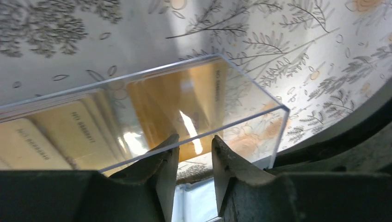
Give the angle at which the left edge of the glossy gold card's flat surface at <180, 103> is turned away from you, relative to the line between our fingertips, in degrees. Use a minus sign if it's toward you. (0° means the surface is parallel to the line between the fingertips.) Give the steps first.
Normal (right, down, forward): [0.35, 0.52, -0.78]
Line between the fingertips: [1.00, 0.00, 0.00]
Result: -21
